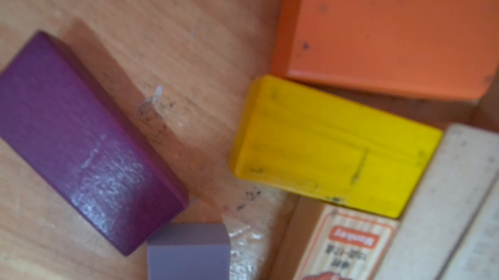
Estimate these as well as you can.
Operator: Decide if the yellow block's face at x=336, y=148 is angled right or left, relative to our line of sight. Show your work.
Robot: Normal (right, down, forward): (0.29, 0.10, -0.95)
Result: Right.
